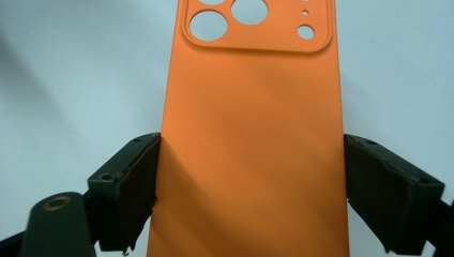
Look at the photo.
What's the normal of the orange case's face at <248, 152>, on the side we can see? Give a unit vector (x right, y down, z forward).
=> x=-0.02, y=-0.17, z=-0.99
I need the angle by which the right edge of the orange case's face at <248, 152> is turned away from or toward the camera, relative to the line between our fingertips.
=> 2° toward
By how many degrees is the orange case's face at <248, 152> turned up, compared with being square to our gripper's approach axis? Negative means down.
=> 28
